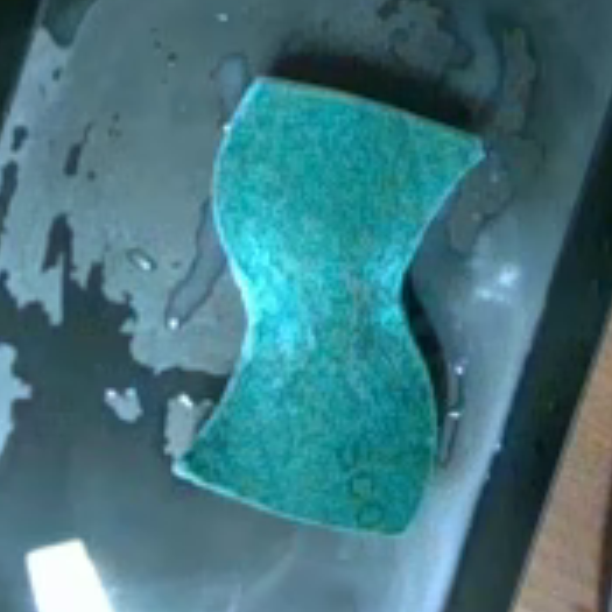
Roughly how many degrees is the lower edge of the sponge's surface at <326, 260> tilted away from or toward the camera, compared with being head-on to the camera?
4 degrees away
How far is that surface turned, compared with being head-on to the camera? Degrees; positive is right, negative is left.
-1
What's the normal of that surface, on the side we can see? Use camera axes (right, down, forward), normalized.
(-0.04, 0.10, -0.99)
